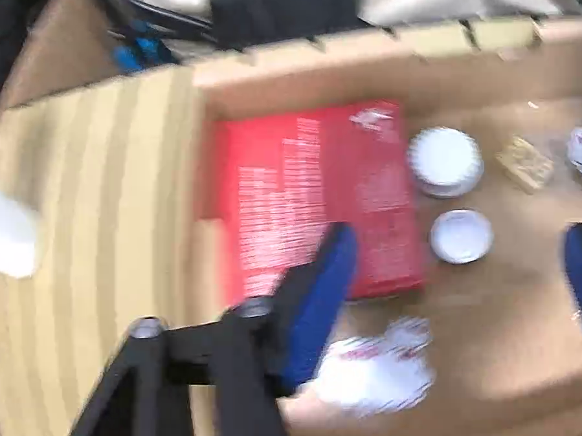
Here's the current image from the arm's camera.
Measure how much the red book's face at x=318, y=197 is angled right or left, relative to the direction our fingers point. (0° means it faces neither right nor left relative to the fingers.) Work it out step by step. Normal (right, down, forward): (-0.29, -0.25, -0.92)
Fingers: (0.36, -0.47, 0.80)
Result: 6° right
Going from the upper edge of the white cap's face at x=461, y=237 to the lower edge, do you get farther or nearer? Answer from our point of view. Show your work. Normal (right, down, forward): (-0.23, -0.19, -0.95)
Result: nearer
